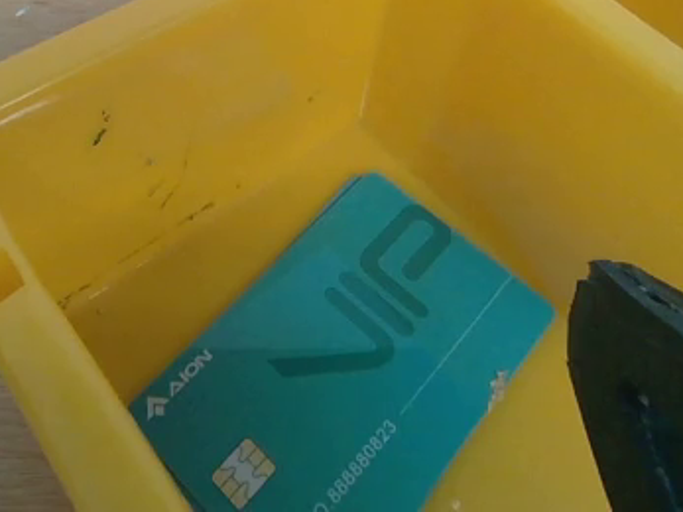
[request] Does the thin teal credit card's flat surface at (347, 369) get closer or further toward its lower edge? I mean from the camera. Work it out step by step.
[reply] Normal (right, down, forward): x=0.14, y=-0.45, z=-0.88
Result: closer
